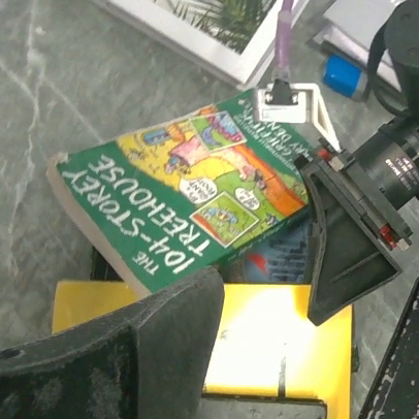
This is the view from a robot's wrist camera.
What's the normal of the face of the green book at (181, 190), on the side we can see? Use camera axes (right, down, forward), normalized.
[0.12, -0.55, -0.83]
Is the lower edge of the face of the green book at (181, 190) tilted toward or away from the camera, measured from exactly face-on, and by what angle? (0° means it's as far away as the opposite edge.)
toward by 36 degrees
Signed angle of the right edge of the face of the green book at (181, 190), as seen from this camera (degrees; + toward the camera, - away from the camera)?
-5
